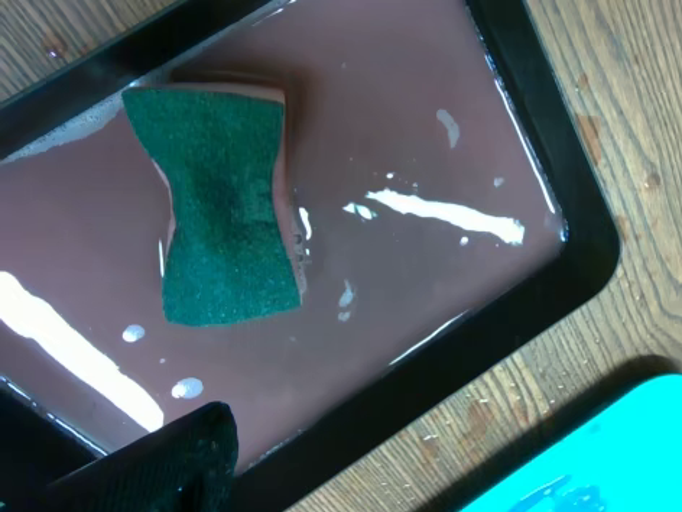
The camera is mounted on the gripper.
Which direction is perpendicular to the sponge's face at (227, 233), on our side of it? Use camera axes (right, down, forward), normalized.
(0.23, 0.28, -0.93)

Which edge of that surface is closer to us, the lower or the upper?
the upper edge

